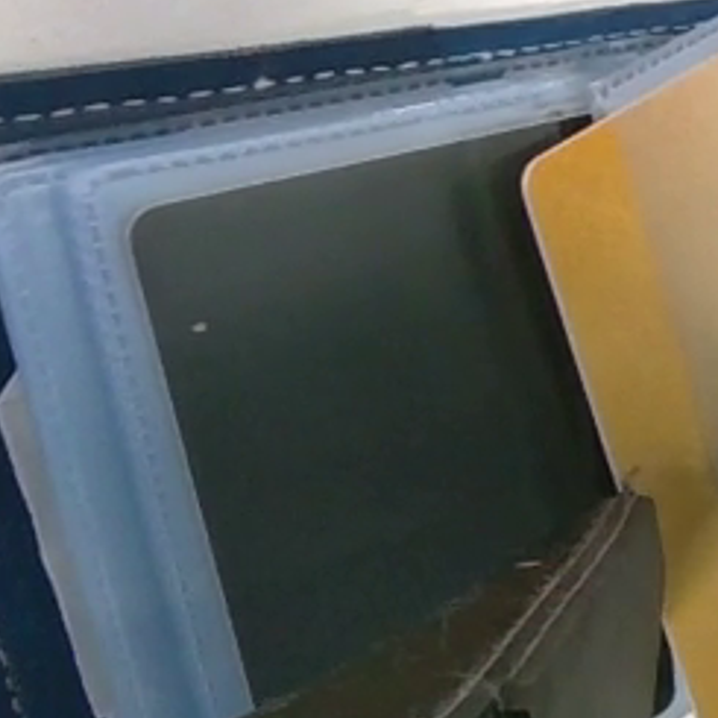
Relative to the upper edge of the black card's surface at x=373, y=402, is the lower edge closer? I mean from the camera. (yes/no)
No
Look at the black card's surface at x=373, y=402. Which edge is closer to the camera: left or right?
Left
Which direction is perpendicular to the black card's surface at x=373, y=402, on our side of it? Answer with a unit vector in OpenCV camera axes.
(0.36, 0.29, -0.89)
